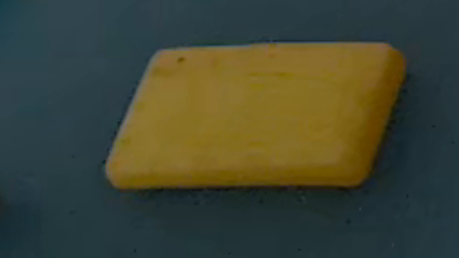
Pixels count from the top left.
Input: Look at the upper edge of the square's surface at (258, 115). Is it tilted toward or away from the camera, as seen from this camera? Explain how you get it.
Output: Normal (right, down, forward): [-0.49, -0.48, -0.72]
Result: away
